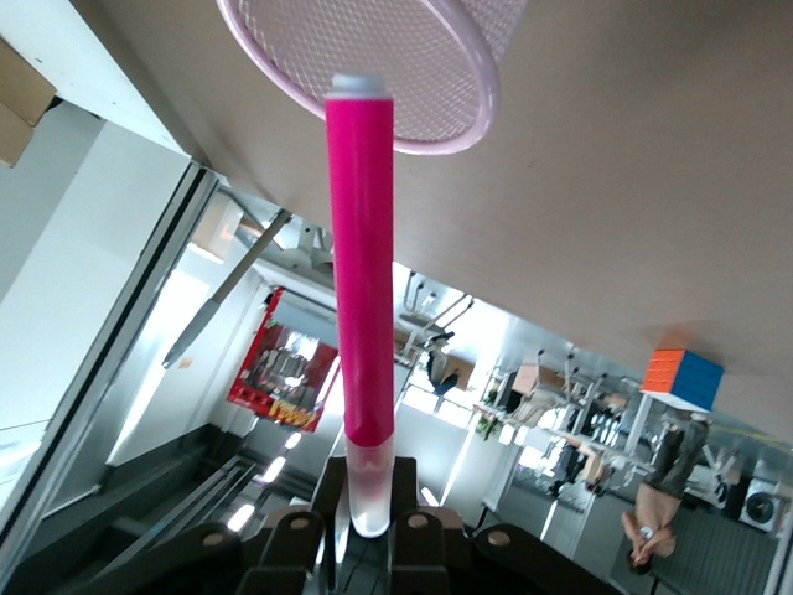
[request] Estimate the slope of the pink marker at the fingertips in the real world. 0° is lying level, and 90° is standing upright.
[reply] 48°
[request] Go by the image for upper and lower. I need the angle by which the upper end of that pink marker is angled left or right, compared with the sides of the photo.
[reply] left by 3°
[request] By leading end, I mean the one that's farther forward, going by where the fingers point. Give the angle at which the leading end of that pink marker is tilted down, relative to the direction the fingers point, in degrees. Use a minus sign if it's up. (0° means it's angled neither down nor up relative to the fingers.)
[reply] 68
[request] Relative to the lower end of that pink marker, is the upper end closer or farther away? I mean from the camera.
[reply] closer
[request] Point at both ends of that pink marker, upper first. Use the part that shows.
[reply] 353,74 and 374,538
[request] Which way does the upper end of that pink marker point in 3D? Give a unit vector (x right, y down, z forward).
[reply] x=-0.01, y=-0.89, z=-0.45
